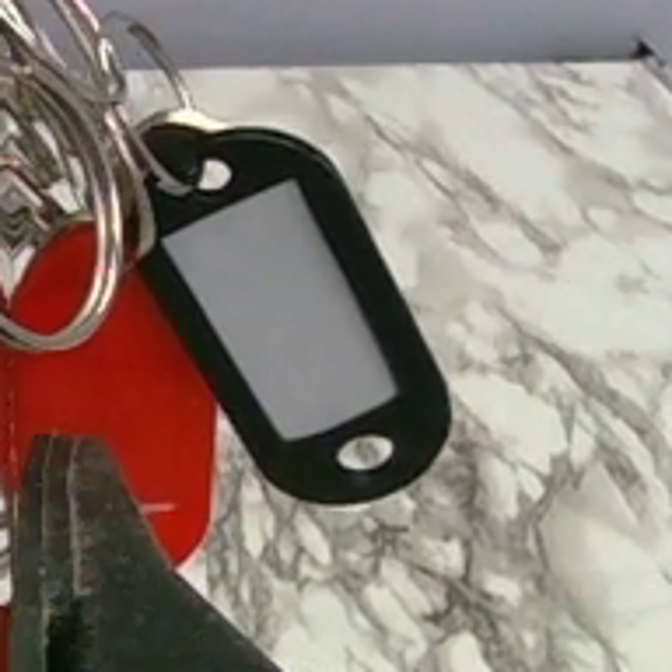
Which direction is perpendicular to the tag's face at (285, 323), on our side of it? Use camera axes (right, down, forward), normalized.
[0.43, 0.16, -0.89]
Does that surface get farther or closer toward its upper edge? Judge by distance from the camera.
closer
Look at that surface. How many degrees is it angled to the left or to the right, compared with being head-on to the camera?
24 degrees right
